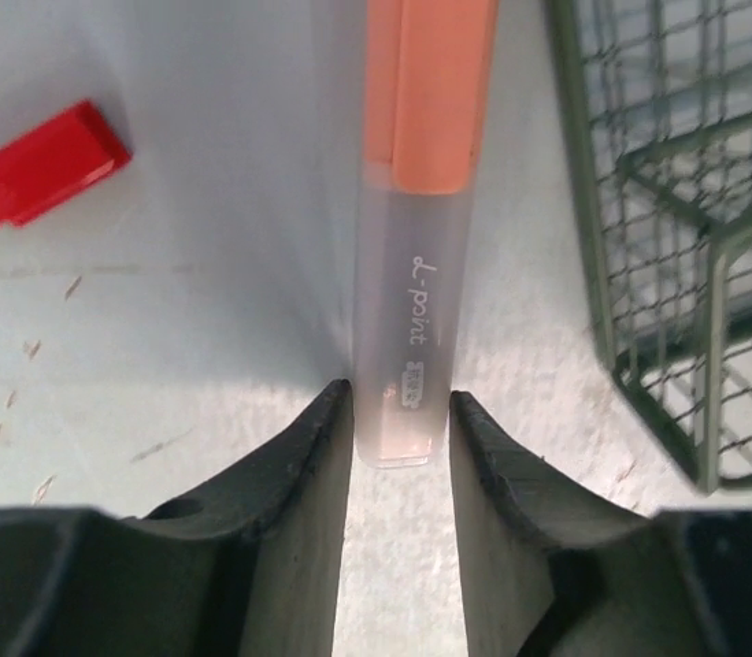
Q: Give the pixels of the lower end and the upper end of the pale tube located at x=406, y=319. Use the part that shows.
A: x=397, y=467 and x=416, y=169
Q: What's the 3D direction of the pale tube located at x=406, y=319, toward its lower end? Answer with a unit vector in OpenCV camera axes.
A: x=-0.02, y=0.82, z=0.57
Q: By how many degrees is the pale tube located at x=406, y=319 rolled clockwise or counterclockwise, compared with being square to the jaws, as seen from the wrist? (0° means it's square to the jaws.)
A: 3 degrees clockwise
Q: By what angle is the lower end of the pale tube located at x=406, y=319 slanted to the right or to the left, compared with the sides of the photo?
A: 4 degrees to the left
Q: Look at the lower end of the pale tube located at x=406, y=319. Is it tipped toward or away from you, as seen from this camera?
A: away from me
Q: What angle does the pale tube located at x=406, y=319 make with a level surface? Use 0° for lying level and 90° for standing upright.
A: 5 degrees
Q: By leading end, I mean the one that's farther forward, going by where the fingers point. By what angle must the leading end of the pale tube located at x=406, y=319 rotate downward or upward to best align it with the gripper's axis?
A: turn it 75 degrees downward
